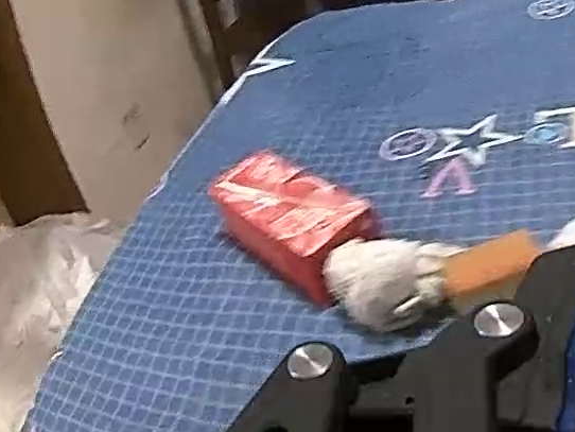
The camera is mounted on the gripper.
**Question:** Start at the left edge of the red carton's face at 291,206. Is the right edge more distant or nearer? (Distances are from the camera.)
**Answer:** Nearer

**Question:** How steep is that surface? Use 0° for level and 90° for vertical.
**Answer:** 1 degree

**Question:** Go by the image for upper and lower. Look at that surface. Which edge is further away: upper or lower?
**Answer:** Upper

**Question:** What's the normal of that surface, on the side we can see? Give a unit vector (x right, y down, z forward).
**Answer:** (-0.35, -0.78, -0.52)

